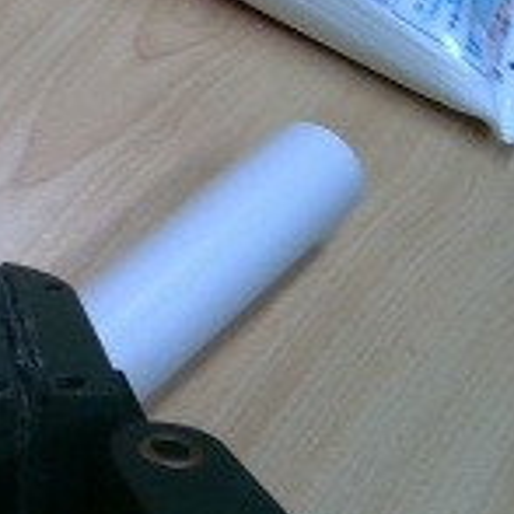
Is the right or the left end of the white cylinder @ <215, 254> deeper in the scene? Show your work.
Ends: right <341, 139>; left <102, 357>
Axis, left to right (right, down, forward): (0.54, -0.55, 0.63)
Result: Right

